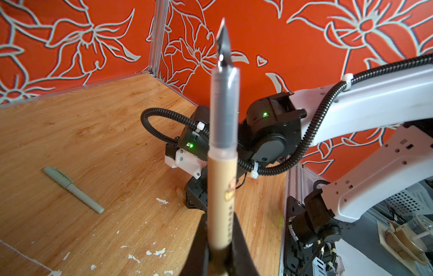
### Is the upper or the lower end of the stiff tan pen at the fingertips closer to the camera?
the upper end

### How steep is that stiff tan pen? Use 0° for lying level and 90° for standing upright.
55°

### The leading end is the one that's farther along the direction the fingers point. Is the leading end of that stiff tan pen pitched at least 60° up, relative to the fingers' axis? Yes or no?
yes

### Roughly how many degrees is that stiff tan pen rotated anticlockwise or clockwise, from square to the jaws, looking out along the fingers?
1° clockwise

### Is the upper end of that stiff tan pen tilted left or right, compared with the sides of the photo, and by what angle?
1° right

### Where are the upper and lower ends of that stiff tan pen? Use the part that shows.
(226, 18) and (219, 275)

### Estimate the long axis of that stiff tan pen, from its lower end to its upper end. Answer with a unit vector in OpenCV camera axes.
[0.02, -0.97, -0.24]

